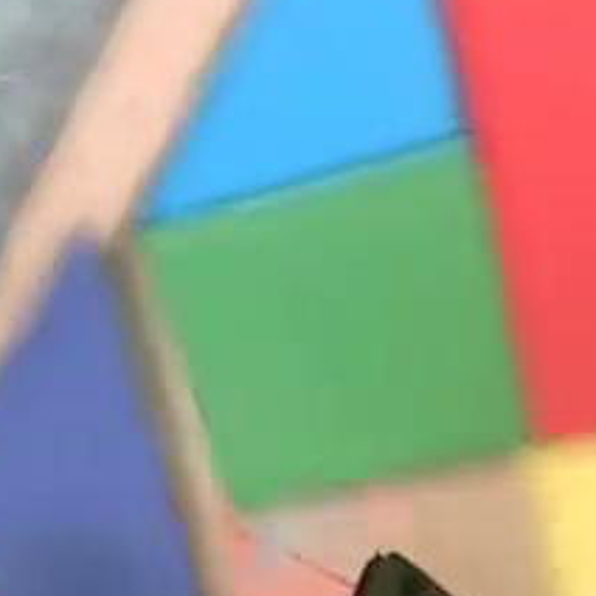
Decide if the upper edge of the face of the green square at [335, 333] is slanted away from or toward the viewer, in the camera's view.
toward
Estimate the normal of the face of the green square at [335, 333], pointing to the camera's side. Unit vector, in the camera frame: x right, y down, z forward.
(0.10, 0.41, -0.90)
